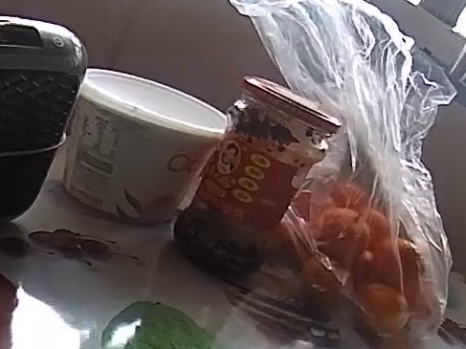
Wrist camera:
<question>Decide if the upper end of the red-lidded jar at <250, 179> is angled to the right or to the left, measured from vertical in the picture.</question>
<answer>Right.</answer>
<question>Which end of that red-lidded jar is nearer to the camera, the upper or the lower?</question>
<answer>Upper.</answer>
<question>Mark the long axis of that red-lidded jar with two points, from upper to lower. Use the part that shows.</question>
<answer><290, 89> and <209, 270></answer>
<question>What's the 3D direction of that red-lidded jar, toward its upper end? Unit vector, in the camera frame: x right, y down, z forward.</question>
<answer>(0.37, -0.89, -0.28)</answer>
